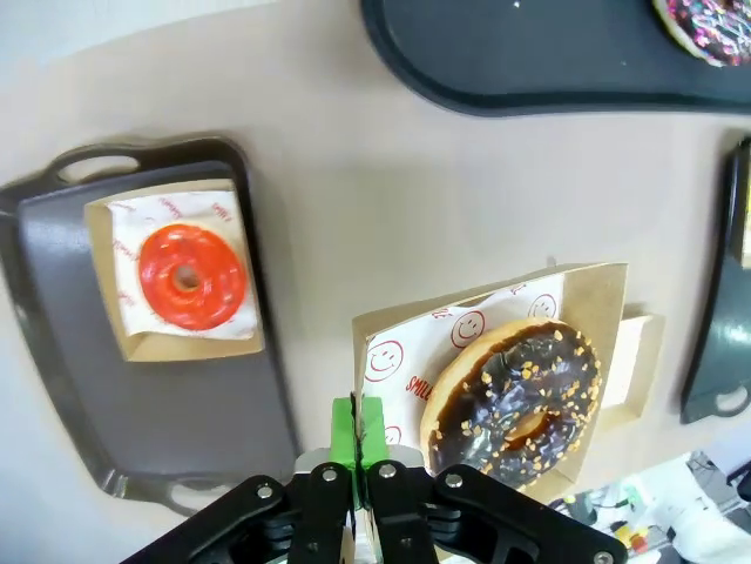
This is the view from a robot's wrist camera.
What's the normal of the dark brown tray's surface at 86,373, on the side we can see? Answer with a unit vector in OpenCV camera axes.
[0.08, 0.35, -0.93]

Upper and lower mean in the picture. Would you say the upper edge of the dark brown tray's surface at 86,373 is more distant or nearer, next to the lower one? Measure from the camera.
nearer

